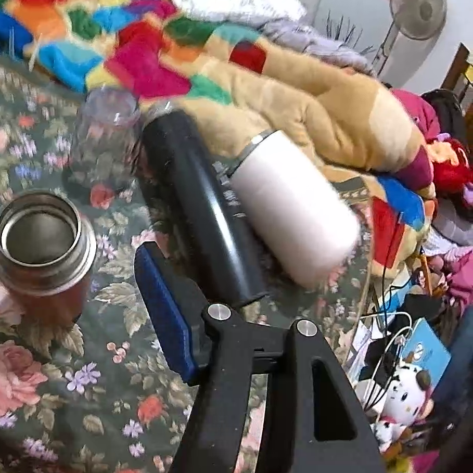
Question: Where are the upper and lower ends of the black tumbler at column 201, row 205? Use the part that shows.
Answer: column 154, row 105 and column 238, row 307

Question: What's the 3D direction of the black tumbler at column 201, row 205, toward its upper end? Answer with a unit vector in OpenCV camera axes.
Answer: x=-0.39, y=-0.88, z=0.28

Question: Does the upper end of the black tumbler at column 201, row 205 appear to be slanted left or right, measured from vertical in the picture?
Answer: Left.

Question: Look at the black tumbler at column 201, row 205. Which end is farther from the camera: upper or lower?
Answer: Upper.

